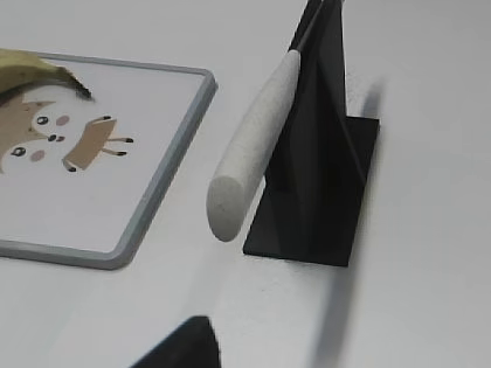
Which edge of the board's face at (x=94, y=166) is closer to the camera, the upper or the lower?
The lower edge
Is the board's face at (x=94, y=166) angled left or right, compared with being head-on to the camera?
Left
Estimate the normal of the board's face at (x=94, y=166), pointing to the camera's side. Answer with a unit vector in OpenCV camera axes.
[-0.16, -0.67, -0.73]
